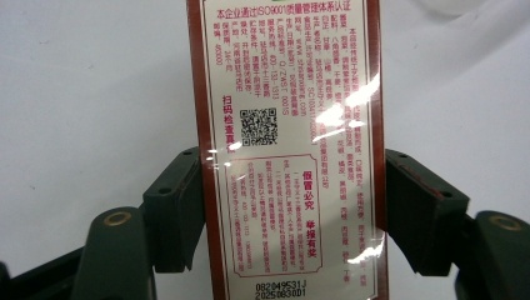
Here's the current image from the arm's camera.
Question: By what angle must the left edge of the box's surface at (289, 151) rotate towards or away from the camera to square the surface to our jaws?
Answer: 0 deg.

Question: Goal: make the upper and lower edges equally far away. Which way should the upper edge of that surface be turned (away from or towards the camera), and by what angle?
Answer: Turn it 6 deg away from the camera.

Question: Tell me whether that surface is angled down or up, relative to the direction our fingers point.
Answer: Up.

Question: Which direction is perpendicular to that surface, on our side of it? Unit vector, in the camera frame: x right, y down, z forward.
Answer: (-0.01, 0.10, -1.00)

